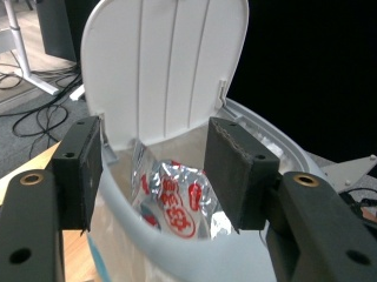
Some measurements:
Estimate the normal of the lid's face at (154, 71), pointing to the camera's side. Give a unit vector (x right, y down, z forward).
[0.63, 0.55, -0.55]
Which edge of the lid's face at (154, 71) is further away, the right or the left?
the right edge
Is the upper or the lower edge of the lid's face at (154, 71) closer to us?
the upper edge
